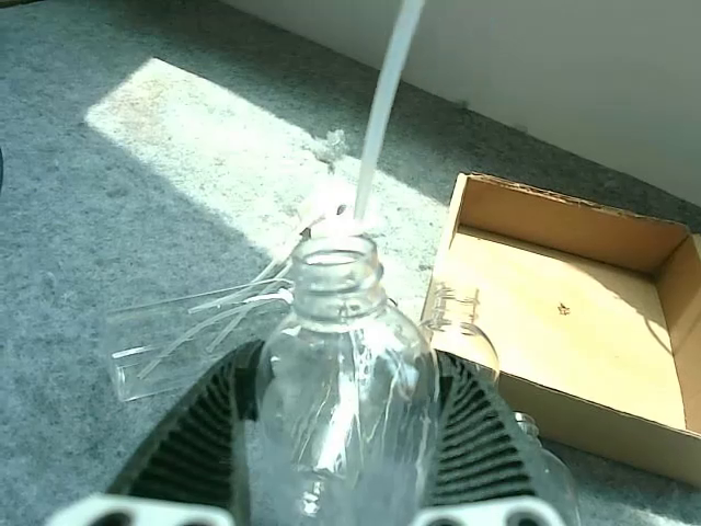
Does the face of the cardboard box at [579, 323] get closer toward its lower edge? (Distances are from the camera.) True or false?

true

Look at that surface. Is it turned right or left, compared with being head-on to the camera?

right

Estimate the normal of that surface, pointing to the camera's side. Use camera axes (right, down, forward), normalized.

x=0.09, y=-0.71, z=-0.69

